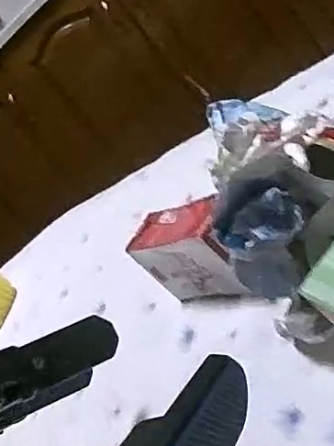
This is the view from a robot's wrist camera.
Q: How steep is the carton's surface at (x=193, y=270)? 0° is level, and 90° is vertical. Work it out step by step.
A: Normal (right, down, forward): x=-0.53, y=0.73, z=-0.43
Up: x=-0.70, y=-0.62, z=-0.35
Result: 86°.
